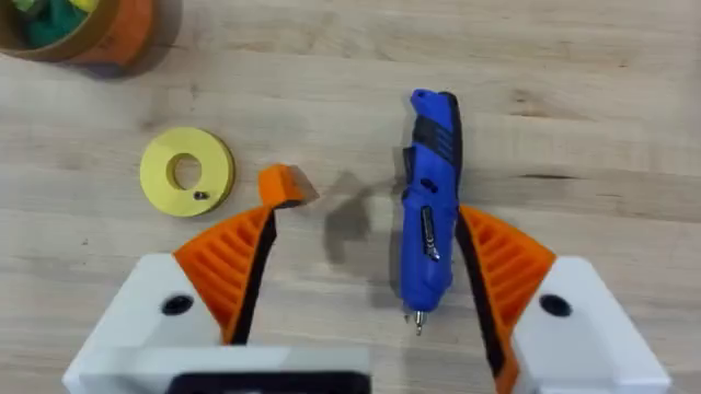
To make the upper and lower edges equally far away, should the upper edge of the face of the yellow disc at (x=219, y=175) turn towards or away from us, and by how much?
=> turn it towards us by 3 deg
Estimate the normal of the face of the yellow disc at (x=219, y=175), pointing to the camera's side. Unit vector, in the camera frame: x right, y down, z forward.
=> (-0.06, 0.01, -1.00)
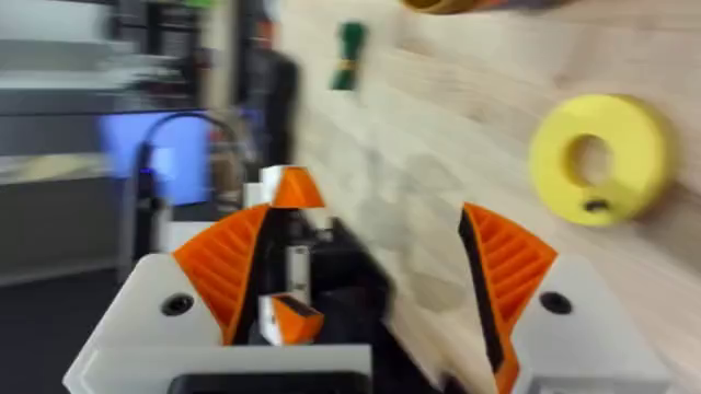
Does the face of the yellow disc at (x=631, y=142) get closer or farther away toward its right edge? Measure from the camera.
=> closer
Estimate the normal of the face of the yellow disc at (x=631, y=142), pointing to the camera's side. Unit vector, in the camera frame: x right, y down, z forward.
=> (-0.90, 0.12, -0.43)
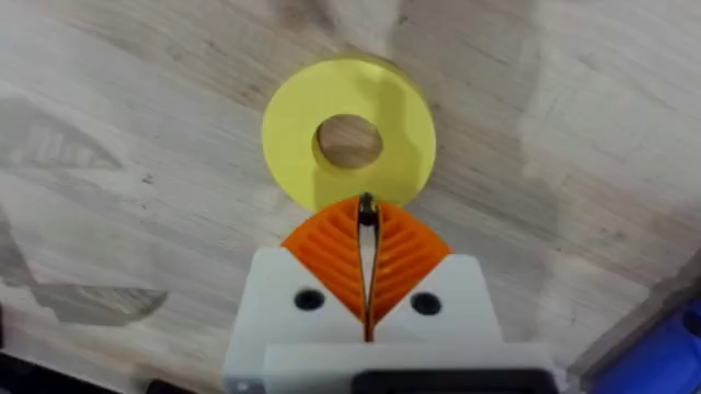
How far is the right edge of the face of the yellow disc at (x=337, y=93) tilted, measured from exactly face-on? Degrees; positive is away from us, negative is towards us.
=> -8
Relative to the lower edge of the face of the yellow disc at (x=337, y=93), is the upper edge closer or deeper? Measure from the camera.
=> closer
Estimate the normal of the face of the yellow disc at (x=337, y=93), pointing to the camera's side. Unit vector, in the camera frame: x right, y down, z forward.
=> (-0.10, 0.51, -0.85)
